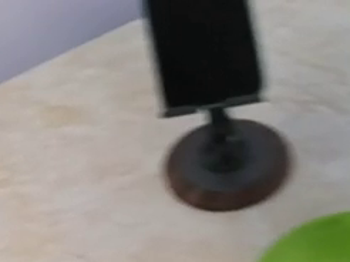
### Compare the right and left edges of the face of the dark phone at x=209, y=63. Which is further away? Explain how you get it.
Normal (right, down, forward): x=-0.19, y=0.10, z=-0.98
Result: left

